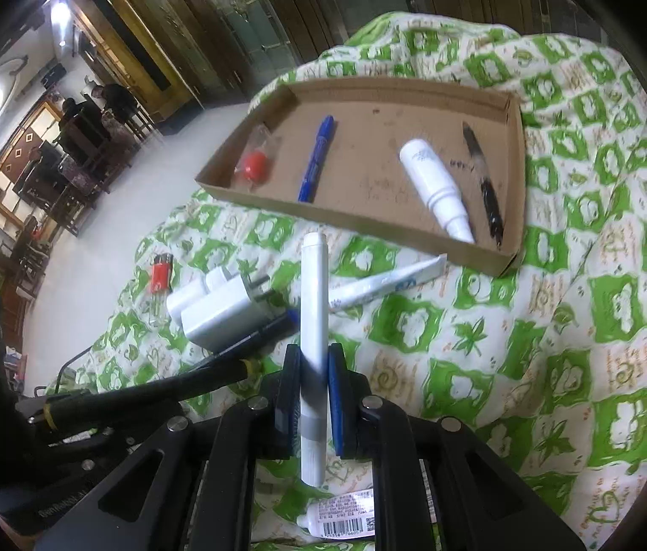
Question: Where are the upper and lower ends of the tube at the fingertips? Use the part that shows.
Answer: 314,232 and 312,486

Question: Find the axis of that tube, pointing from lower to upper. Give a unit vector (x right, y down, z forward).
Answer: (0.00, -0.98, 0.21)

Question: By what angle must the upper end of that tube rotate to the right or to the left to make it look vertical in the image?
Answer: 0°

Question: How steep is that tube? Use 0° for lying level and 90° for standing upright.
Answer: 13°

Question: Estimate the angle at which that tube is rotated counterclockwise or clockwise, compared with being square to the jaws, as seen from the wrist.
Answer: 0°

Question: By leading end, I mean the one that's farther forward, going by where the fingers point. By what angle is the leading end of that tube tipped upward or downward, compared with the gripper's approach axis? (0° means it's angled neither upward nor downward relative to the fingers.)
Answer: up by 65°

